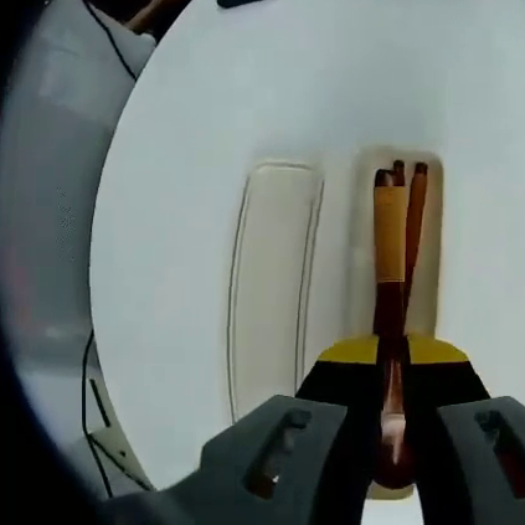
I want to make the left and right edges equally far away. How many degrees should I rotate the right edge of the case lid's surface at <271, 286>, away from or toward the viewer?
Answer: Turn it away from the viewer by 22°
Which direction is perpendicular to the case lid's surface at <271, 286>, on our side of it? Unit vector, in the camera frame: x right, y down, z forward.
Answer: x=-0.41, y=-0.04, z=-0.91
